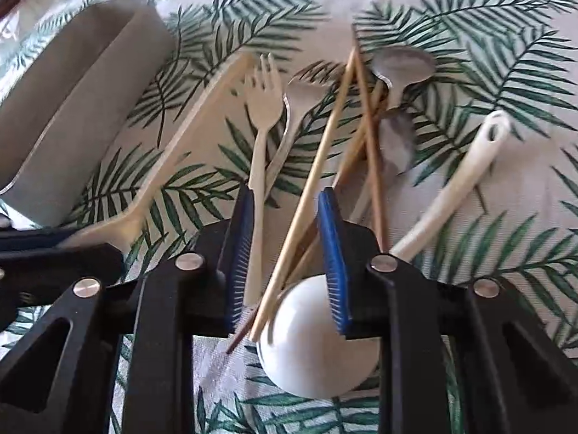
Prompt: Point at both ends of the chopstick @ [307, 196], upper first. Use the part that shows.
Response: [356, 48] and [253, 340]

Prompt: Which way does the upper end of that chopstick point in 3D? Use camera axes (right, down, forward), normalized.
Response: (0.33, -0.88, 0.35)

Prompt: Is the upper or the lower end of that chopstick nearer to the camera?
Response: The lower end.

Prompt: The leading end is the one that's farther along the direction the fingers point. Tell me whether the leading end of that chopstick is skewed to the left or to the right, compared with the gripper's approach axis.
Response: To the right.

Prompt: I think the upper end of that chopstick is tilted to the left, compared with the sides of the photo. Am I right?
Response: No.

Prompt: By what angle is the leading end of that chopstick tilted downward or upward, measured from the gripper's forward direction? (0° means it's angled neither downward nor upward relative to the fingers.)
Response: Upward by 36°.

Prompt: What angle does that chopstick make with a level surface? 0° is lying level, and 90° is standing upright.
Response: 4°.

